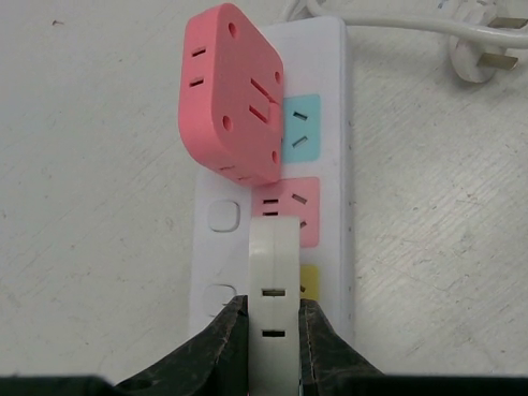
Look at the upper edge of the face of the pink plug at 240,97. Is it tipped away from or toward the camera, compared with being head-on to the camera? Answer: away
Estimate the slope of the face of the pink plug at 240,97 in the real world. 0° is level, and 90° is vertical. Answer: 75°
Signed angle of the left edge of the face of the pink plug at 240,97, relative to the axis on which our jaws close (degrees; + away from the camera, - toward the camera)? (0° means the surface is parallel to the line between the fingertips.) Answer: -61
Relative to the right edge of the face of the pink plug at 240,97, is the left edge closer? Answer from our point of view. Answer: yes
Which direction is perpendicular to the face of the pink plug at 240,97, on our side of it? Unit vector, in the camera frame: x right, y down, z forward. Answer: [0.84, -0.11, -0.54]
